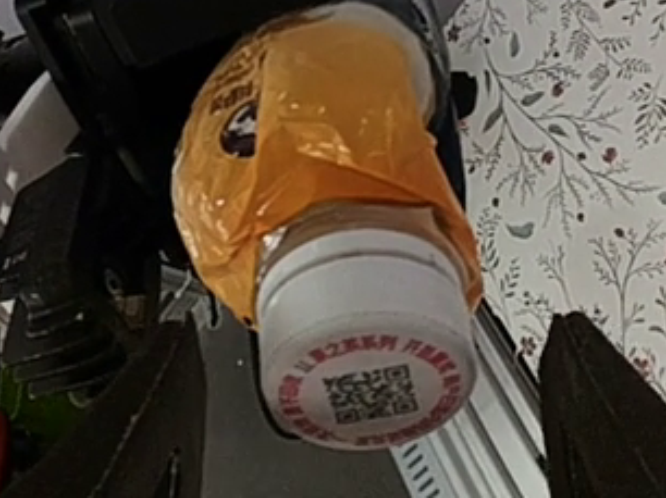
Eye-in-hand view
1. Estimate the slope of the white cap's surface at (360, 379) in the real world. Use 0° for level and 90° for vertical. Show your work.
Normal (right, down, forward): [0.01, 0.63, -0.78]
Up: [-0.77, -0.25, -0.59]
Result: 73°.
